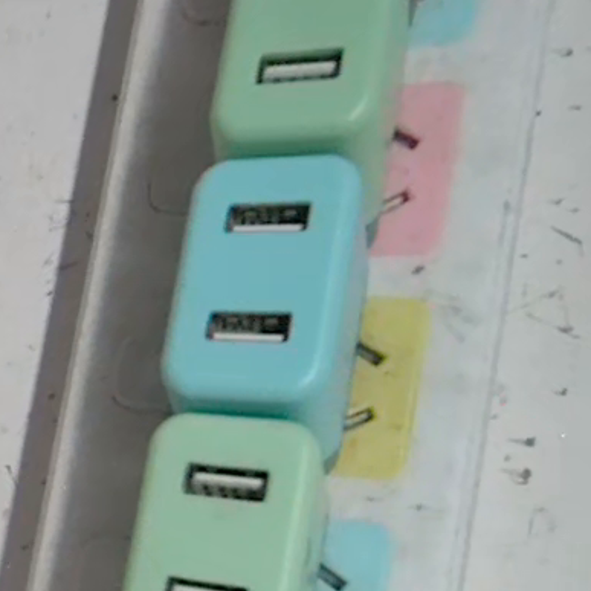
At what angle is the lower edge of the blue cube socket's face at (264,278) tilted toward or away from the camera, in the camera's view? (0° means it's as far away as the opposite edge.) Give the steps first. Normal (right, down, forward): [-0.05, -0.42, -0.91]
Result: 26 degrees toward the camera.
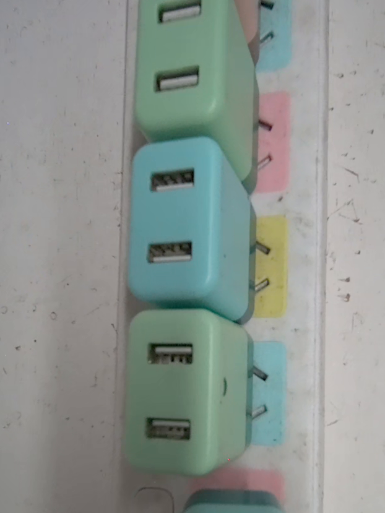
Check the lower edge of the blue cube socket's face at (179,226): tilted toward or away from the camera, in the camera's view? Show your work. Normal (right, down, forward): [-0.31, -0.28, -0.91]
Result: Toward the camera.
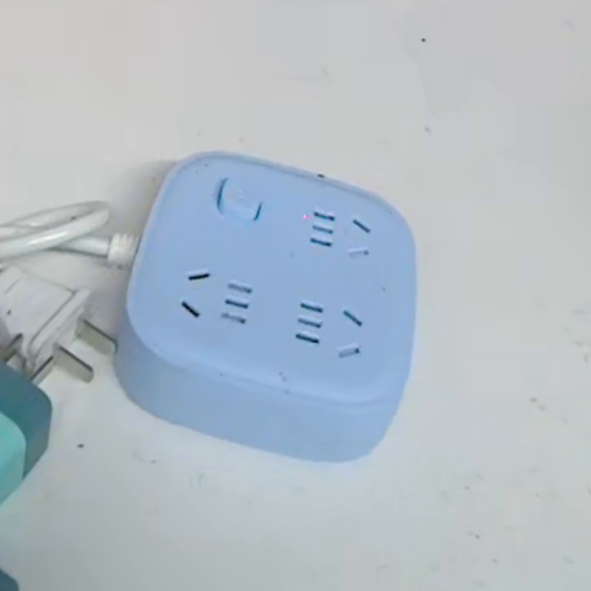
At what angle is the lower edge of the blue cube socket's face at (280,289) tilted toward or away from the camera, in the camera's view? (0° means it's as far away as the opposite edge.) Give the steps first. Normal (right, down, forward): [0.21, -0.65, -0.73]
Result: 42 degrees toward the camera.
